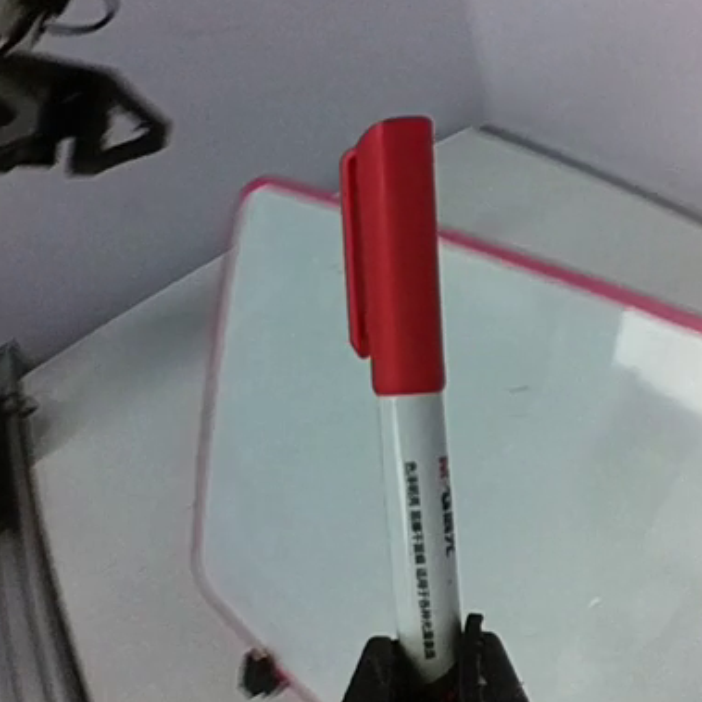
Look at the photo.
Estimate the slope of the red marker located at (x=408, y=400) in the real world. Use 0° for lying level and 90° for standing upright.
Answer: 44 degrees
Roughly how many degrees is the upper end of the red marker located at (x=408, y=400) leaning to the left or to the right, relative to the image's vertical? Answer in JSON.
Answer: {"direction": "left", "degrees": 6}
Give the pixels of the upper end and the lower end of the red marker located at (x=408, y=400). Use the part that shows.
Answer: (x=379, y=119) and (x=441, y=681)
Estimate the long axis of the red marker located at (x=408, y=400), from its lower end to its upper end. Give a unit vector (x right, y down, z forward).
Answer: (-0.10, -0.99, 0.06)
